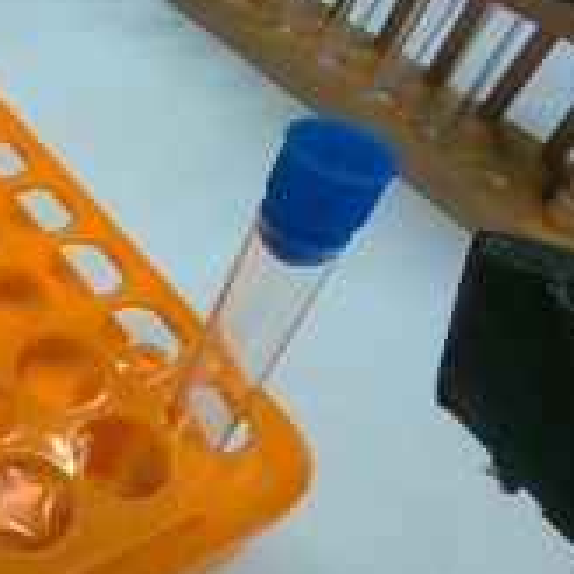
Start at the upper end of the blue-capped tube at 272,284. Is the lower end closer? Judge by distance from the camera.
No
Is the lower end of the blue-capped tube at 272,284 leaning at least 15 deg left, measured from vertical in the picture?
Yes
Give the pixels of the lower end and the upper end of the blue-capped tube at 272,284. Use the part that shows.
192,438 and 355,124
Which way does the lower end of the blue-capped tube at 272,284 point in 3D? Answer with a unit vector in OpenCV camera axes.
x=-0.35, y=0.68, z=0.64
